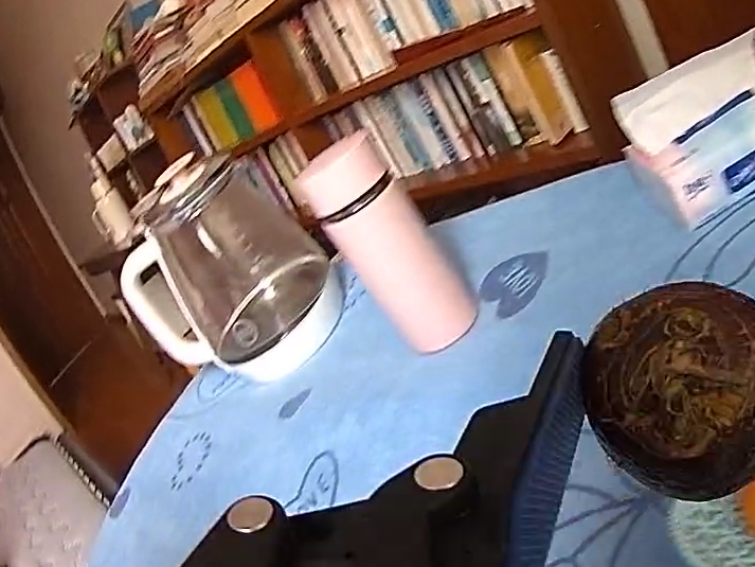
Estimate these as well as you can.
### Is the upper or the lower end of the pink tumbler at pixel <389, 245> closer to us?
The upper end

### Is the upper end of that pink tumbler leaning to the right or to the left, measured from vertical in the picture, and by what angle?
To the left by 32°

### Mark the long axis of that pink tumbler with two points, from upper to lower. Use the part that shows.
<331, 145> and <453, 342>

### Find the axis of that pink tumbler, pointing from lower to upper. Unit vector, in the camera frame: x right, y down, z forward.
x=-0.53, y=-0.77, z=-0.37

